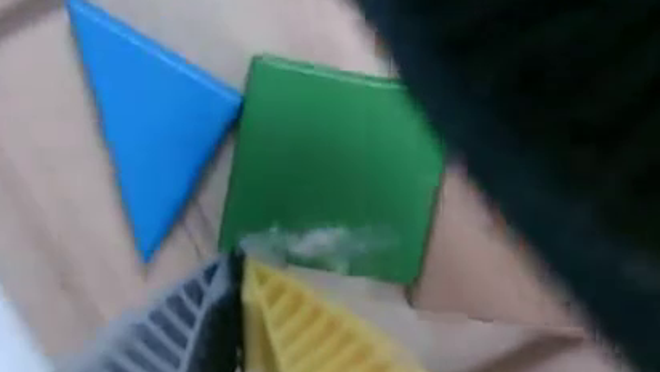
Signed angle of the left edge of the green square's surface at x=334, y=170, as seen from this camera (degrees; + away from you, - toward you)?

-4

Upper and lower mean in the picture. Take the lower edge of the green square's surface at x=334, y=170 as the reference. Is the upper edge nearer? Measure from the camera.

yep

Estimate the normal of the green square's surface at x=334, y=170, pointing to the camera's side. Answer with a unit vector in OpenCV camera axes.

x=0.07, y=0.25, z=-0.97

